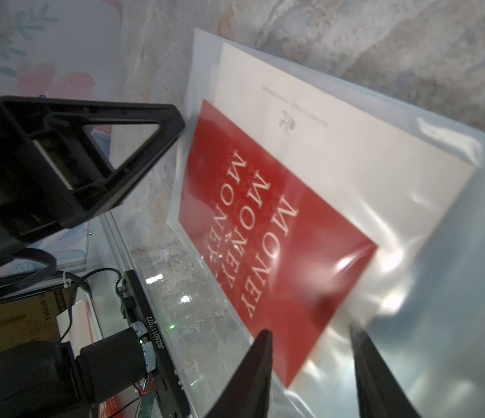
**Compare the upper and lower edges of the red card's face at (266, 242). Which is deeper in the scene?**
the lower edge

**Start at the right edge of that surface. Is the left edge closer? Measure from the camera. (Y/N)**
N

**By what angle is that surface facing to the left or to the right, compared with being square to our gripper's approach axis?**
39° to the left

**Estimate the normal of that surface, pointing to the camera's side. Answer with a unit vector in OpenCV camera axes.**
(-0.82, 0.09, -0.56)

